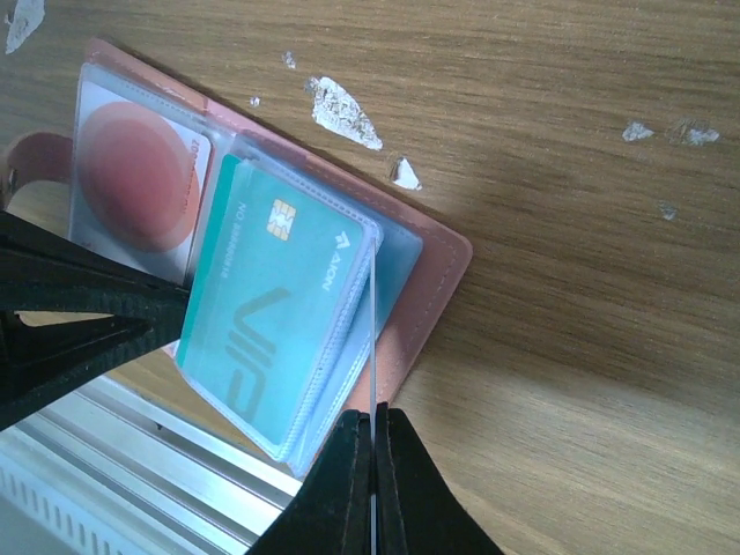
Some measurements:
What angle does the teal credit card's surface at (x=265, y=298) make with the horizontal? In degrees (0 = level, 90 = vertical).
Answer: 2°
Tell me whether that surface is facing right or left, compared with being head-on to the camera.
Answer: Left
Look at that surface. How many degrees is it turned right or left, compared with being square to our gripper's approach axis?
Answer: 27° left
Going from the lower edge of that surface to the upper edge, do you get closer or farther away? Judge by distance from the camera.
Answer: Closer
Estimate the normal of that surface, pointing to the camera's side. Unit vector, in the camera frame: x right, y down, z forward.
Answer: [-0.45, 0.19, -0.87]
